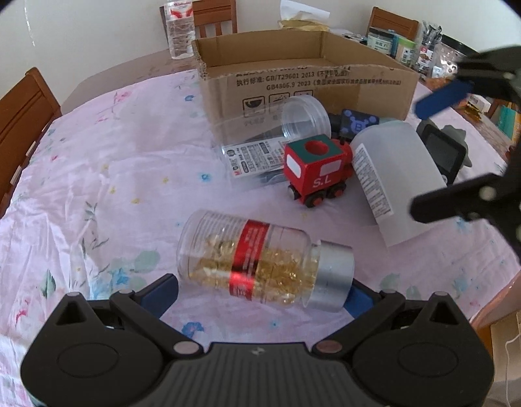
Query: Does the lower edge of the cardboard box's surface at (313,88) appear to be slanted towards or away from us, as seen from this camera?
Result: Away from us
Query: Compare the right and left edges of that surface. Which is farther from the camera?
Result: The right edge
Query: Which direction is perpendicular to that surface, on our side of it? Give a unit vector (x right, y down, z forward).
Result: x=0.30, y=0.72, z=-0.62
